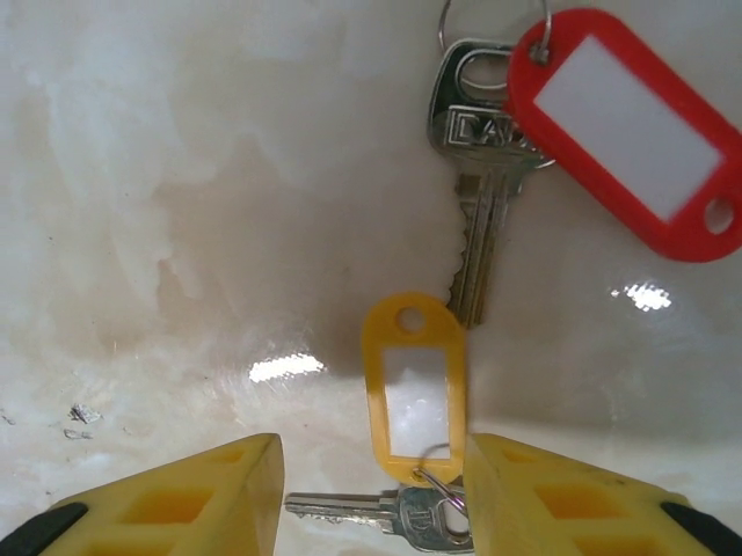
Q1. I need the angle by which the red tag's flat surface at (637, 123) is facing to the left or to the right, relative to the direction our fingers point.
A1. to the left by 1 degree

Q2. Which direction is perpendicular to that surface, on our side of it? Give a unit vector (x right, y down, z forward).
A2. [-0.02, 0.06, -1.00]

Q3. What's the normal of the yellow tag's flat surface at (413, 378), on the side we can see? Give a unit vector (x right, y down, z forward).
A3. [-0.23, 0.36, -0.91]

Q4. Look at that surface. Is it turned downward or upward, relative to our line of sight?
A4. downward

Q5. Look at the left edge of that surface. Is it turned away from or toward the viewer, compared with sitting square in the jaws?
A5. away from the viewer

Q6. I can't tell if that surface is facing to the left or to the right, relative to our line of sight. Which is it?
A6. to the left

